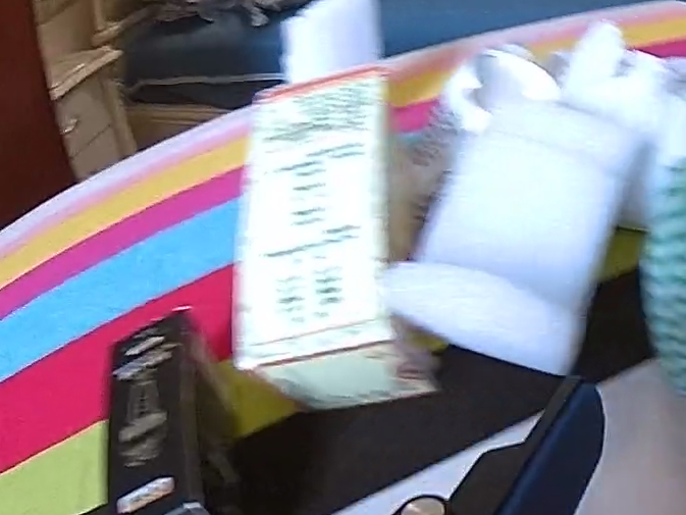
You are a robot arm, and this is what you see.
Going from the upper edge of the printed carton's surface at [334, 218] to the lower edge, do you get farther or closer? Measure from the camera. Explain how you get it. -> Normal (right, down, forward): [-0.37, -0.43, -0.82]
Result: Closer
